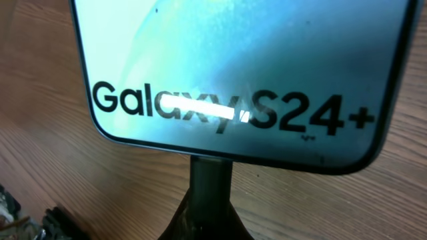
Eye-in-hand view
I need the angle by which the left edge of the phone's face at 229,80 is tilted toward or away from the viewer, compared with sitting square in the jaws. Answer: Away by 14°
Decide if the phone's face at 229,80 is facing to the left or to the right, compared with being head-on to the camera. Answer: Left
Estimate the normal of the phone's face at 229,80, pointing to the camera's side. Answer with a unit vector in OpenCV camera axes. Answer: [-0.25, 0.30, -0.92]
